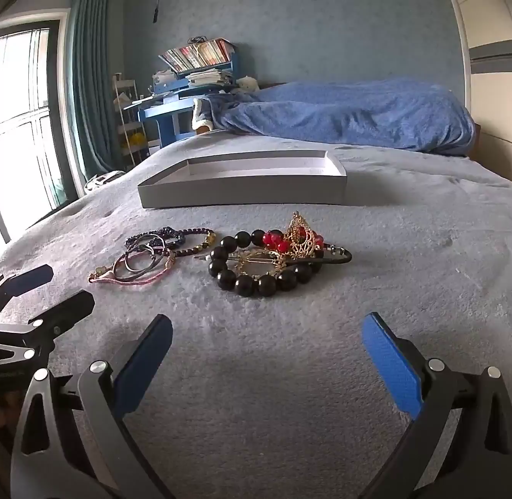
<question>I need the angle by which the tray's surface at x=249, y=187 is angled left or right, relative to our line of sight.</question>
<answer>Left by 10 degrees.</answer>
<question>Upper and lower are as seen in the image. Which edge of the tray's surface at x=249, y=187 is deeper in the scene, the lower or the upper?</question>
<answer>The lower edge.</answer>
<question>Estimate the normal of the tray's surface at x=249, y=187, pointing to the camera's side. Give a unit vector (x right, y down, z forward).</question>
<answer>[-0.14, 0.58, -0.80]</answer>
